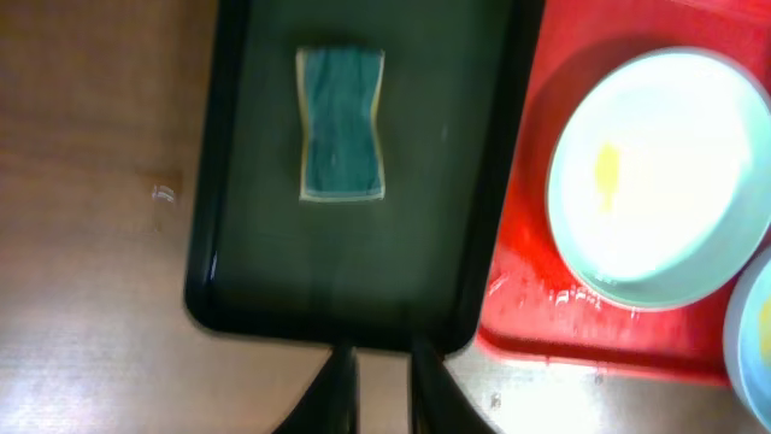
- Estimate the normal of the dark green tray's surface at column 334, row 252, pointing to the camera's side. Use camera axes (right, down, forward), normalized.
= x=0.13, y=0.14, z=-0.98
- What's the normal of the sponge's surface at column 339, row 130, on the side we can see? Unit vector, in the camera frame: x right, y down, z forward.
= x=0.12, y=0.13, z=-0.98
